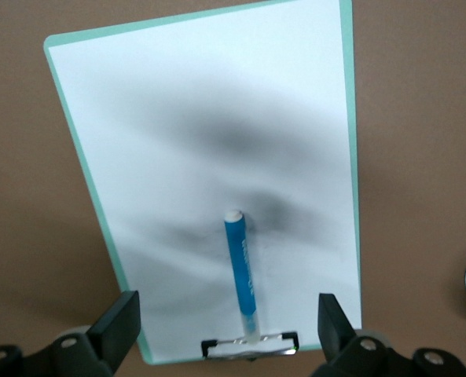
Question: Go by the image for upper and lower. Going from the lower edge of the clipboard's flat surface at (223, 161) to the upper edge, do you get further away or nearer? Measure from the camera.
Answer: nearer

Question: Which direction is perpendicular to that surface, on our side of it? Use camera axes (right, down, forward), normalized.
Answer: x=-0.07, y=0.30, z=-0.95

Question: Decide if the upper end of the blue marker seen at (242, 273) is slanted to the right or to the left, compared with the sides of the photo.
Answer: to the left

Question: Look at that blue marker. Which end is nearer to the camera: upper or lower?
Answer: the upper end

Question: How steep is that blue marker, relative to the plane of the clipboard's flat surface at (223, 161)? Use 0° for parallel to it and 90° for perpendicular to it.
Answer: 2 degrees

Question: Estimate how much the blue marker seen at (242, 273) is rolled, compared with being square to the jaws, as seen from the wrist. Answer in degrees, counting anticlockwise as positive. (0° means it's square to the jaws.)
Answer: 6

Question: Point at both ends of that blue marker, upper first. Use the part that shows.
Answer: (232, 210) and (253, 343)

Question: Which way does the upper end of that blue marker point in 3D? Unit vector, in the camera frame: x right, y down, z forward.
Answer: x=-0.14, y=-0.93, z=-0.33

